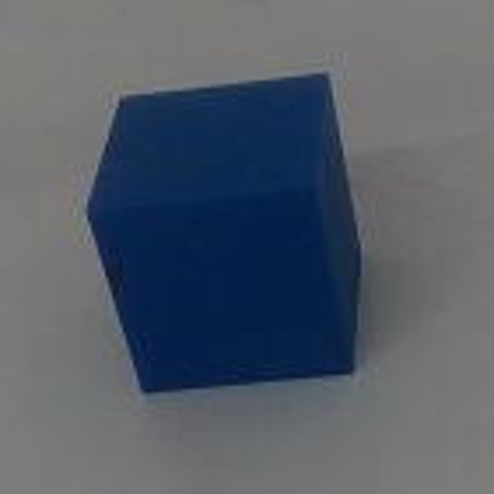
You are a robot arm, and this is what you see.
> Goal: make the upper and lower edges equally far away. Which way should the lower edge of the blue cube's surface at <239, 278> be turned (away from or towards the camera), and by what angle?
turn it 35° towards the camera
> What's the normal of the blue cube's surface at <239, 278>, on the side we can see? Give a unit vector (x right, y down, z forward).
(-0.06, 0.55, -0.83)
